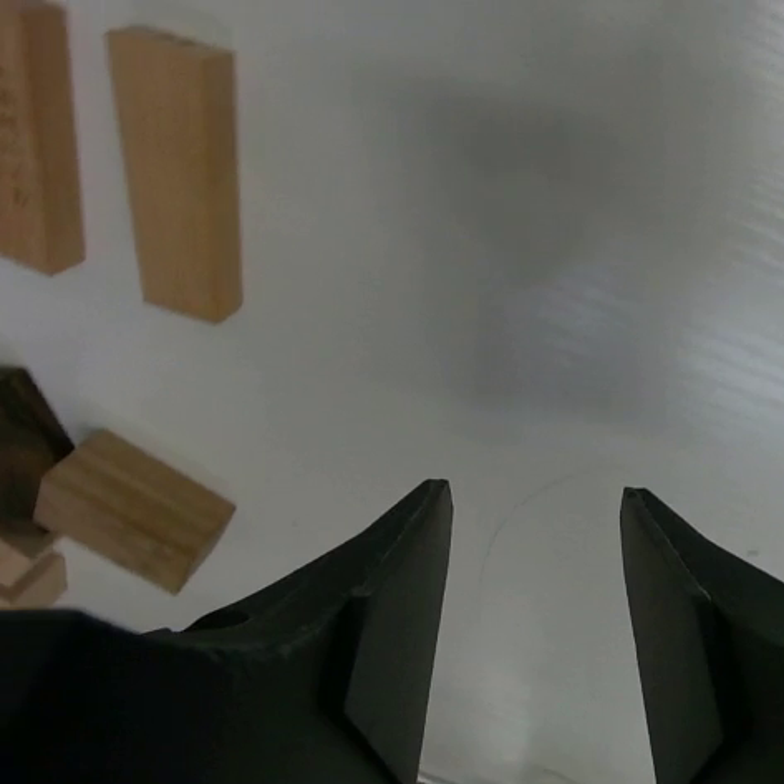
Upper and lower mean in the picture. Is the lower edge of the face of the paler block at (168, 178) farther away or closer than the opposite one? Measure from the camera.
Farther away

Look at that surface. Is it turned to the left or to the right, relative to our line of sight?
To the left

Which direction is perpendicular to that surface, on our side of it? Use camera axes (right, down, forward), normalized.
(-0.35, 0.53, -0.77)

